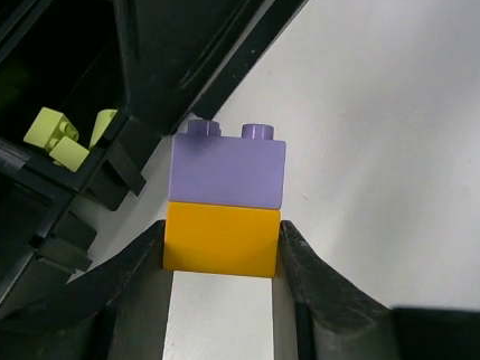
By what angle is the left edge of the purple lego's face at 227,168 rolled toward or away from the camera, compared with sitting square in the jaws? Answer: Toward by 1 degree.
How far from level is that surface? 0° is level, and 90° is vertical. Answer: 24 degrees.
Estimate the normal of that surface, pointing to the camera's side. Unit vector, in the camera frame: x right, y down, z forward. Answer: [0.02, 0.02, -1.00]
